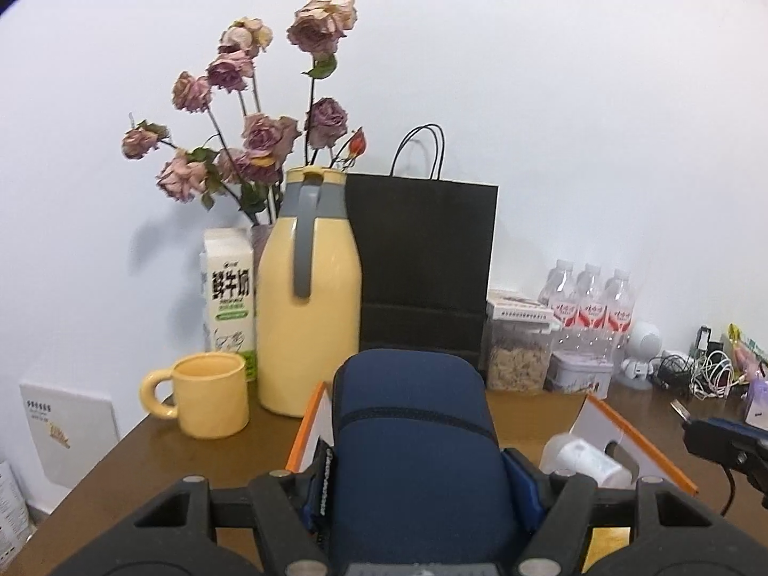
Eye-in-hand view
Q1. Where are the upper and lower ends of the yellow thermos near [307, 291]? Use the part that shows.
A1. [325, 166] and [297, 417]

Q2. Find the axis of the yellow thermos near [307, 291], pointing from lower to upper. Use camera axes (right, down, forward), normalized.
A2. (0.14, -0.98, -0.12)

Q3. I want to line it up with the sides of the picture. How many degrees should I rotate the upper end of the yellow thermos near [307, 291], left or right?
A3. Turn it 6 degrees left.

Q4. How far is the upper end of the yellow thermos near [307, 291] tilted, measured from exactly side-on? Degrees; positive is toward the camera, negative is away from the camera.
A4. 10

